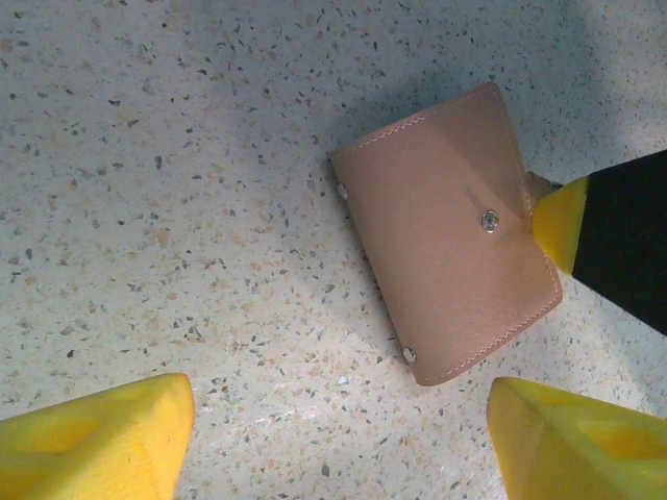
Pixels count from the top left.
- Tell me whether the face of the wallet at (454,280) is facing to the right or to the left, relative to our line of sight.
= Right
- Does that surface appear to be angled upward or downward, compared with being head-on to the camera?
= Down
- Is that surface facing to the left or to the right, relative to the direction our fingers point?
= Right
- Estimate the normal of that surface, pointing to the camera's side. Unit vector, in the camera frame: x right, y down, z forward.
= (0.27, 0.13, -0.95)
